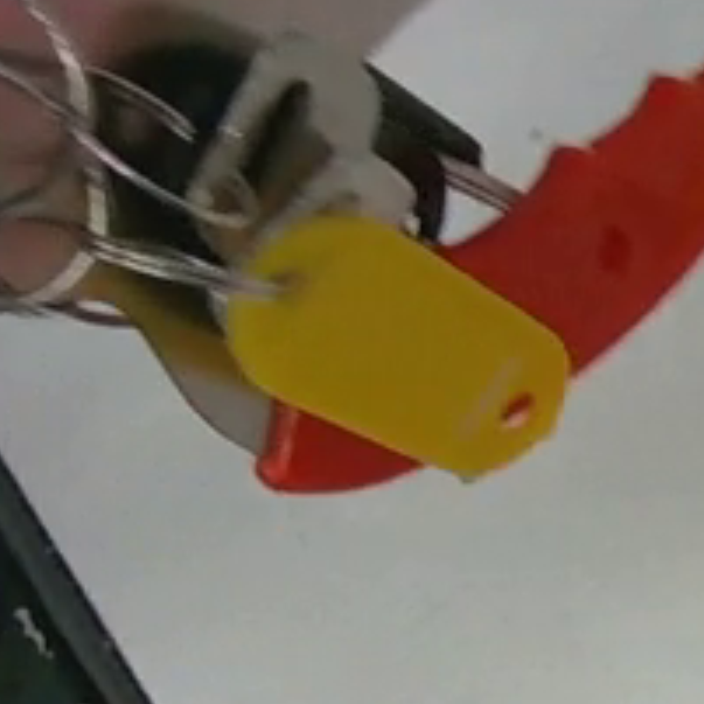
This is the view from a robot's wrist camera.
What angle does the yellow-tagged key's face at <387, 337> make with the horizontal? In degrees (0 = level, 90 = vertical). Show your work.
Normal (right, down, forward): (0.38, 0.37, -0.85)
Up: (-0.61, -0.31, -0.73)
Result: 74°

